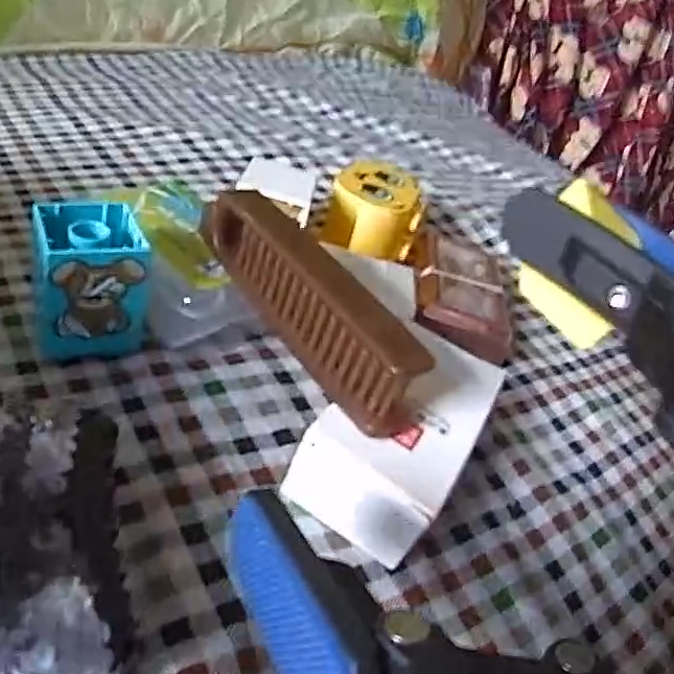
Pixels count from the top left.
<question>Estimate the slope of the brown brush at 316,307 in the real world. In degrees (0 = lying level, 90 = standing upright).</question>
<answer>1 degree</answer>
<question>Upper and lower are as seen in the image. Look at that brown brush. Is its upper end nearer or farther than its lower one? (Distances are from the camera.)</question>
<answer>farther</answer>
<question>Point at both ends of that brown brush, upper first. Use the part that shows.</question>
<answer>212,200 and 413,419</answer>
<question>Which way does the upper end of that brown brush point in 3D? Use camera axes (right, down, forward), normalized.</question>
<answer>[-0.58, -0.63, 0.52]</answer>
